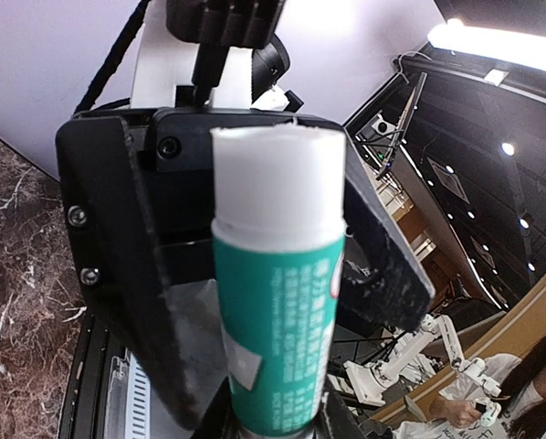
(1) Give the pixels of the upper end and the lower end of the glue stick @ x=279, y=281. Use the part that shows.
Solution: x=282, y=124 and x=273, y=437
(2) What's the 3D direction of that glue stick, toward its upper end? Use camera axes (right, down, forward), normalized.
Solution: x=0.02, y=-0.94, z=-0.35
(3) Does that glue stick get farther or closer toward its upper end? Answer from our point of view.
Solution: closer
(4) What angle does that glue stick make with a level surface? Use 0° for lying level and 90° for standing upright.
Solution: 47 degrees
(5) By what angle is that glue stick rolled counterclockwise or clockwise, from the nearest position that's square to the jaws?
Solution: 2 degrees clockwise
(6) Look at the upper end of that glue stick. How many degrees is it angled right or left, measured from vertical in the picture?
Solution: 2 degrees right
